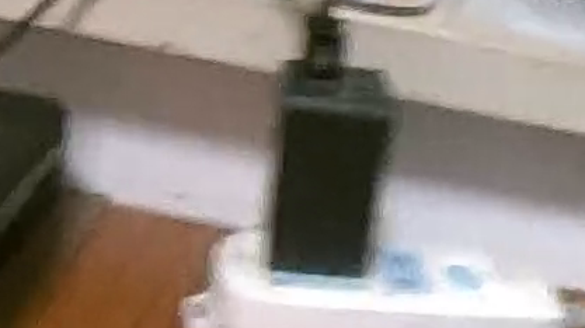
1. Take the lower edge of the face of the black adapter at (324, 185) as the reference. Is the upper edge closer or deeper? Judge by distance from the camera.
closer
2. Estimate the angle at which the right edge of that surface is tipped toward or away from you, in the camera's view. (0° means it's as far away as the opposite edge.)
away by 3°
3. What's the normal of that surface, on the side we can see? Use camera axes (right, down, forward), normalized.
[0.02, 0.41, -0.91]
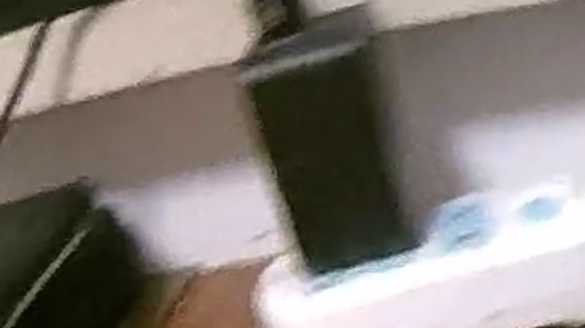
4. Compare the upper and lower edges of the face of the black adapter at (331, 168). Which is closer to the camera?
upper
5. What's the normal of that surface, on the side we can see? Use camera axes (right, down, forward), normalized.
[-0.11, 0.37, -0.92]
